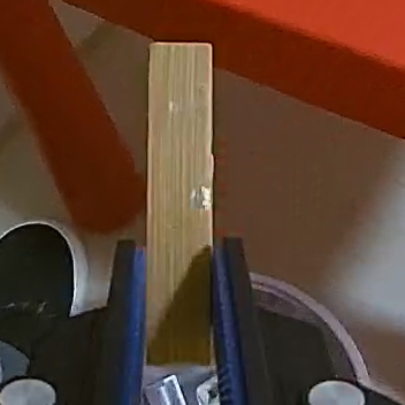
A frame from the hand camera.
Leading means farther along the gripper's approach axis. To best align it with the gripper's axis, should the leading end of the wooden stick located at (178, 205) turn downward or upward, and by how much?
Turn it 59° downward.

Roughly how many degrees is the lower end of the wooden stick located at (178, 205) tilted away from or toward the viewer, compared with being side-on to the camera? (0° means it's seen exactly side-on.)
8° toward the viewer.

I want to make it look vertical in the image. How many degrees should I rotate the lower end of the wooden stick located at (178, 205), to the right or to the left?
Turn it 1° to the left.

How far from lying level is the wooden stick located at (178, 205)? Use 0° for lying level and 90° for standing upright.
17°.

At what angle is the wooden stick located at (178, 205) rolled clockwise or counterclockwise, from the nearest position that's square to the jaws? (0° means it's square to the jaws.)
1° counterclockwise.

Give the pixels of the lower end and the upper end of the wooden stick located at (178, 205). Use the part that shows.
(180, 366) and (176, 42)

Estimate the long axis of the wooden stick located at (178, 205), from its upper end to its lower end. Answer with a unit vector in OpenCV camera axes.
(0.02, 0.99, -0.13)

